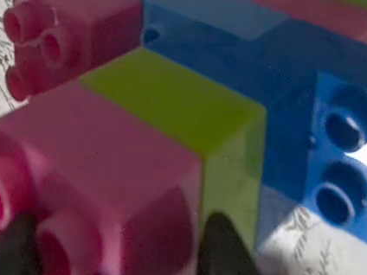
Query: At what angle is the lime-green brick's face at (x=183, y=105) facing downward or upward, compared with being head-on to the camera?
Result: 58 deg upward.
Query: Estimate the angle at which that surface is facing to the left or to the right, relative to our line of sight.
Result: 8 deg to the right.
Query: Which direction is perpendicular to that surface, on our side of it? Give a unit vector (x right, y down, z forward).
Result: x=0.08, y=-0.82, z=-0.57
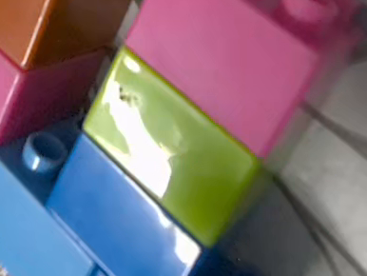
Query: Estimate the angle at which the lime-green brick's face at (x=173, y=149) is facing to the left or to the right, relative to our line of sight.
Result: 30 deg to the left.
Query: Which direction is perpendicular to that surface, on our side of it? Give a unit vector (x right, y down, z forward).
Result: x=-0.46, y=0.25, z=-0.85
